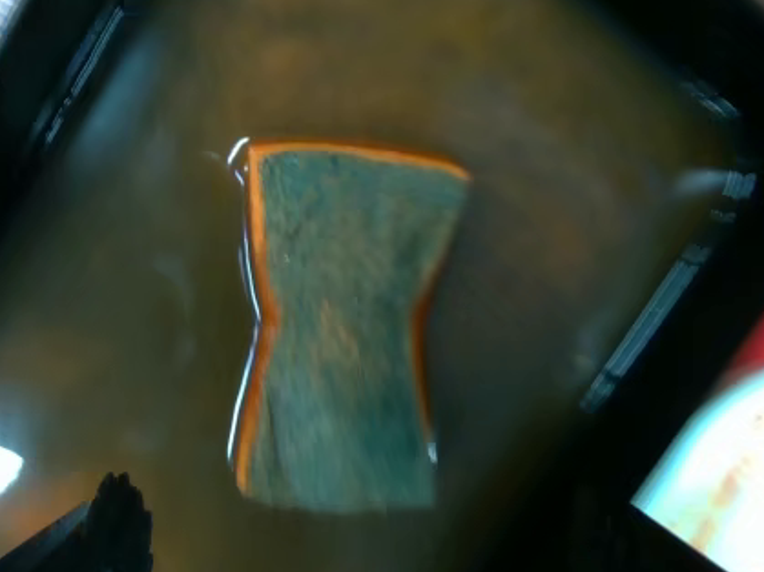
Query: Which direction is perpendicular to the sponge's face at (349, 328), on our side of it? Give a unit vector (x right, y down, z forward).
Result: x=0.16, y=0.21, z=-0.96
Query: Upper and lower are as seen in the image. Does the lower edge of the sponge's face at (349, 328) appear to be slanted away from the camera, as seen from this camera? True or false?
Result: True.
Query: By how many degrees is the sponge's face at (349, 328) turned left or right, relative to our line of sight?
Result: 6° right.
